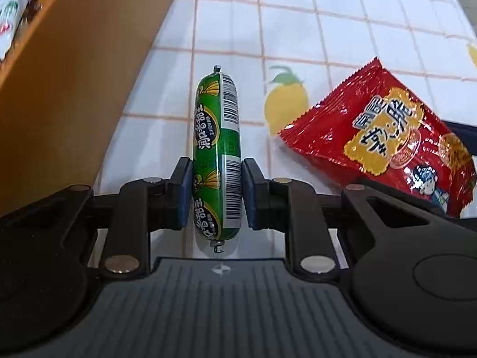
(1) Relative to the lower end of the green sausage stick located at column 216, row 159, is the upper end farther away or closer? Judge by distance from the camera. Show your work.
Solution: Ends: upper column 216, row 65; lower column 217, row 252
Axis, lower to upper (right, down, forward): (-0.03, -0.97, 0.22)
Result: Farther away
